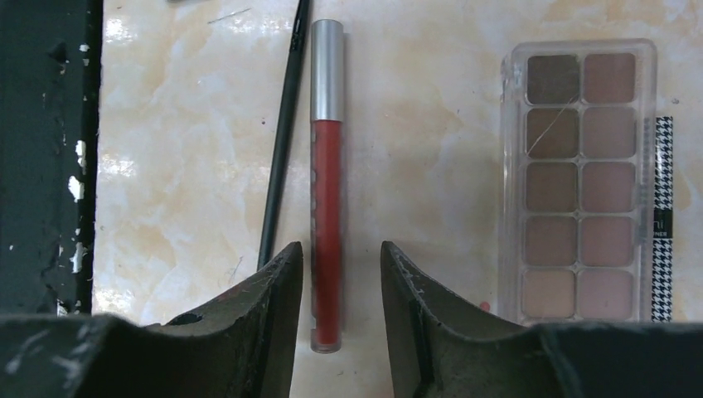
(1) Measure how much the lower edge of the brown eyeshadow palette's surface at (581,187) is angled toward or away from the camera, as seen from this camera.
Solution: 1° away
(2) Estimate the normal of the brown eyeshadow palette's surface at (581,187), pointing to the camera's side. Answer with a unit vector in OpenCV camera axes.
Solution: [-0.08, 0.04, -1.00]
